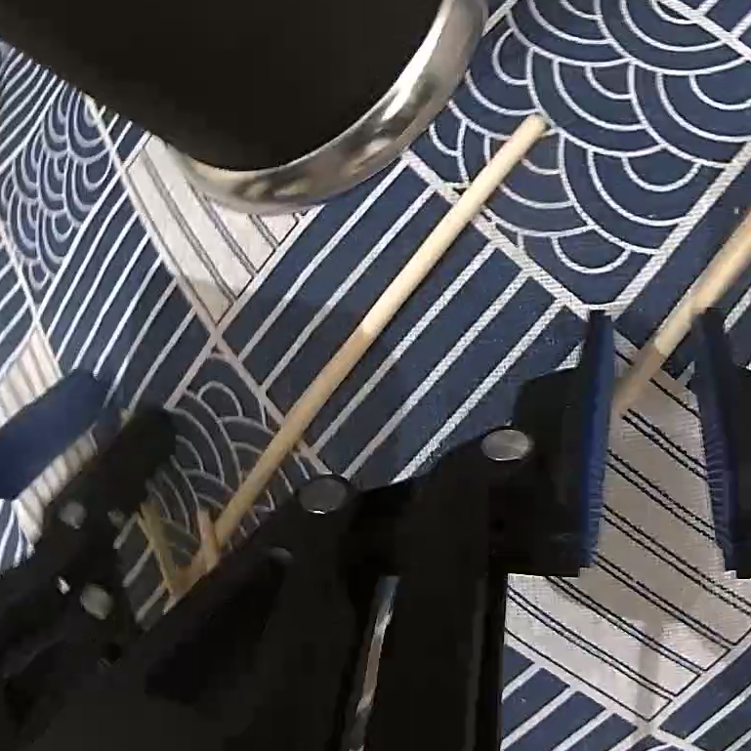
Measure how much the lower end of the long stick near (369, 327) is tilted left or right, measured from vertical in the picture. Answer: left by 38 degrees
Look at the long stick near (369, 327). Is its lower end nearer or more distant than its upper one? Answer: more distant
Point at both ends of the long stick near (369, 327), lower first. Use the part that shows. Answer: (215, 542) and (542, 119)
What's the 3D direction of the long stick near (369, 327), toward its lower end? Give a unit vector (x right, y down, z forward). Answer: (-0.59, 0.73, 0.34)
